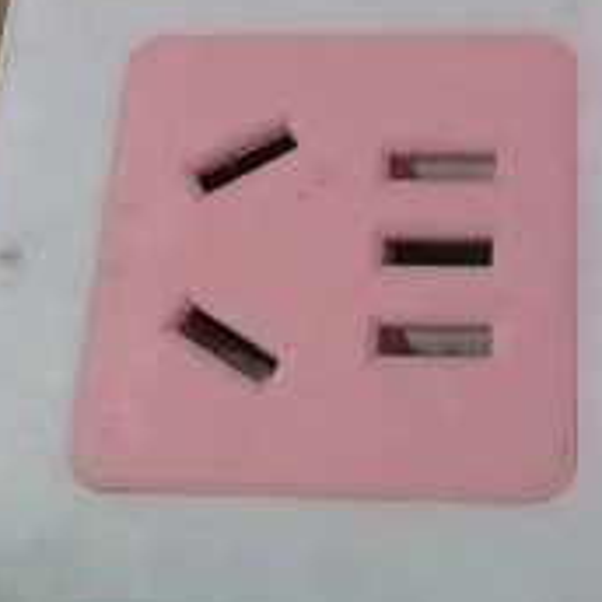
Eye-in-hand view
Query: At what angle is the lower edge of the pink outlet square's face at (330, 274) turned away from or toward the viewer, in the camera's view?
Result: 18 degrees toward the viewer
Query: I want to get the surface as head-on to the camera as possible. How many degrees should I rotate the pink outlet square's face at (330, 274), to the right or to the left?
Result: Turn it 11 degrees to the right
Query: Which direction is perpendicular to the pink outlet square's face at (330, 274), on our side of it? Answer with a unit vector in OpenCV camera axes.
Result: [-0.21, -0.29, -0.93]
